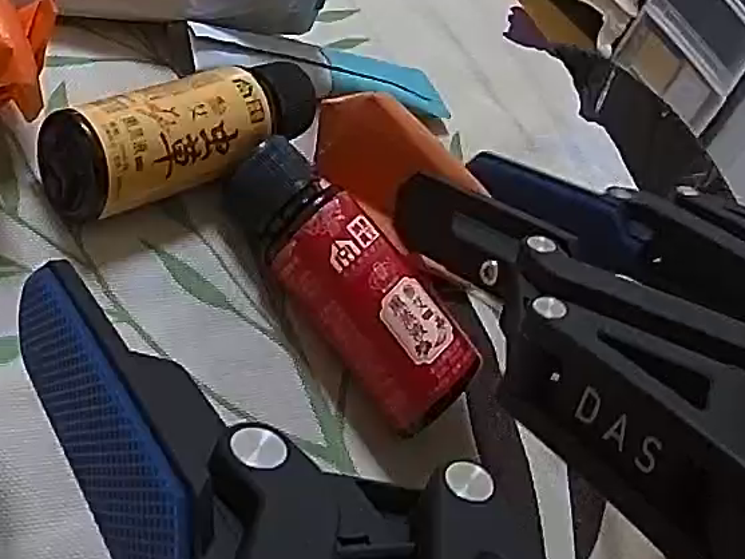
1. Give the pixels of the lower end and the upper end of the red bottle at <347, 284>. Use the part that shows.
<438, 414> and <247, 158>
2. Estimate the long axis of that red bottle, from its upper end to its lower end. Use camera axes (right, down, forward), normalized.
x=0.65, y=0.76, z=-0.06
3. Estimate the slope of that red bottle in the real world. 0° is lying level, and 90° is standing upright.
0°
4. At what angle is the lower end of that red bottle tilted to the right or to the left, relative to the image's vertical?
37° right
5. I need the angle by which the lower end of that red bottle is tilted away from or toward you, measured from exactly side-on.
5° toward
